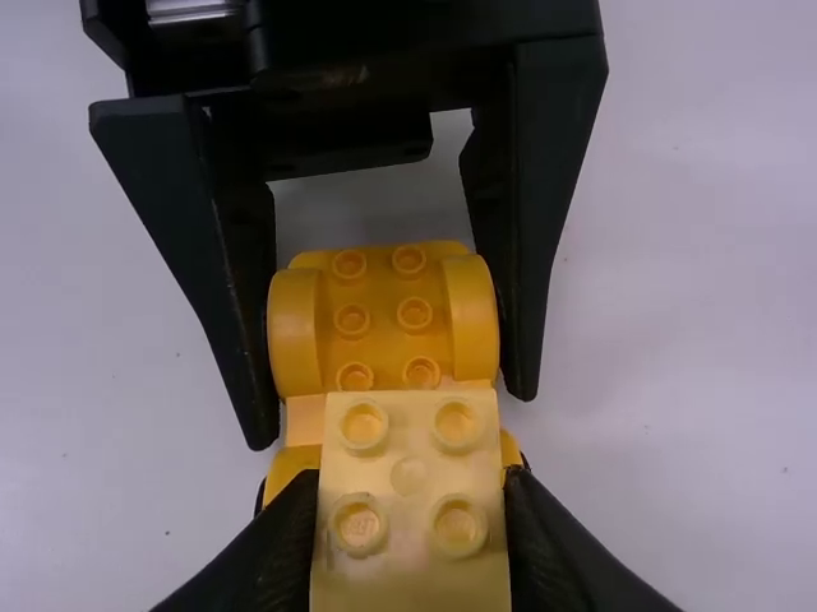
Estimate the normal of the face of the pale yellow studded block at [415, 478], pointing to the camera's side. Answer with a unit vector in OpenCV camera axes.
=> [-0.04, -0.37, -0.93]
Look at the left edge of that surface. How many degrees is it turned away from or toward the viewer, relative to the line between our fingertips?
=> 1 degree away from the viewer
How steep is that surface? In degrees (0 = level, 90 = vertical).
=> 4 degrees
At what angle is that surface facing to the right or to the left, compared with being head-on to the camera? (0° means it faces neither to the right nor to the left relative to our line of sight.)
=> 2 degrees to the left
